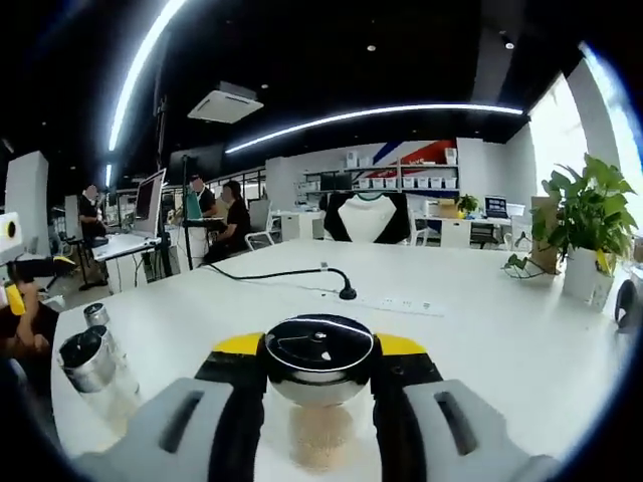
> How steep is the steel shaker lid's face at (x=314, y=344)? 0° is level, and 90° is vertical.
3°
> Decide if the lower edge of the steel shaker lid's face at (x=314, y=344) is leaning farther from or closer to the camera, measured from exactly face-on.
Closer to the camera
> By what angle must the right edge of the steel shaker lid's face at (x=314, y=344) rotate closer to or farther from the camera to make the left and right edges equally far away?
0°
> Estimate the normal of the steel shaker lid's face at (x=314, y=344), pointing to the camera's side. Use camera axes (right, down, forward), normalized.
x=0.01, y=-0.98, z=-0.18
